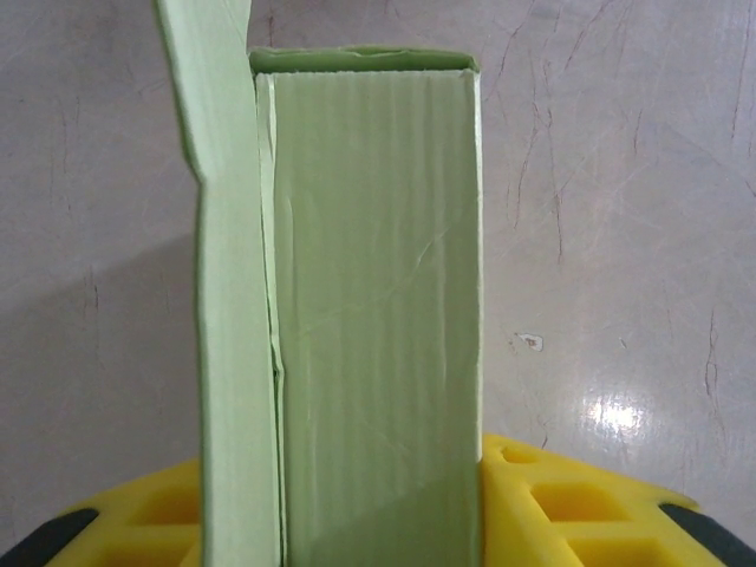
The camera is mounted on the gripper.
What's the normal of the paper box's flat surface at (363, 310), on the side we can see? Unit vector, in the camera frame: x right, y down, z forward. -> [0.03, 0.00, -1.00]
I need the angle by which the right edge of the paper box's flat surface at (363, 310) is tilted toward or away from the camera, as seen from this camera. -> 0 deg
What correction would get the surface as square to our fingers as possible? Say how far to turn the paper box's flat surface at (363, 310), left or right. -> turn it 1 deg left
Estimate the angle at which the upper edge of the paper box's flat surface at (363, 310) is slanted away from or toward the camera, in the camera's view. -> 3 deg toward
